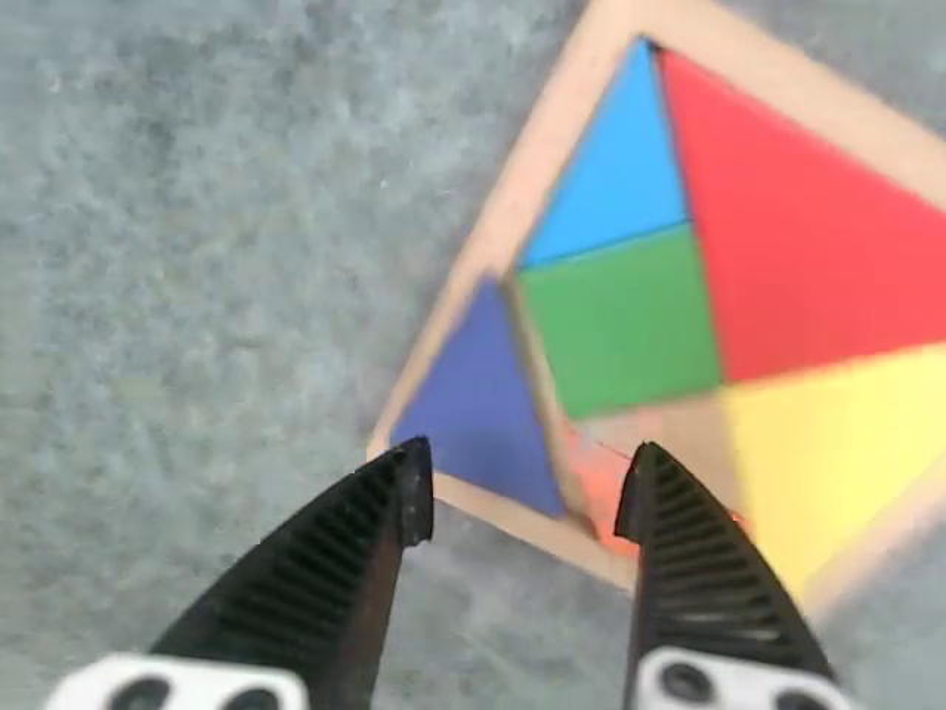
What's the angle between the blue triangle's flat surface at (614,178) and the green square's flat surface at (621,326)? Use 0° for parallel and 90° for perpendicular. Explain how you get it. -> Normal (right, down, forward): (-0.05, 0.47, -0.88)
Other normal: (-0.07, 0.48, -0.88)
Result: 1 deg
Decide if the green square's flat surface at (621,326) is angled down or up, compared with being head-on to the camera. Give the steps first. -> Normal (right, down, forward): (-0.07, 0.48, -0.88)
Result: Down
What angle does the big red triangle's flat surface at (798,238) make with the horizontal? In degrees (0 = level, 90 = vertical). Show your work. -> Normal (right, down, forward): (-0.08, 0.47, -0.88)
Up: (-0.04, 0.48, -0.88)
Result: 3 deg
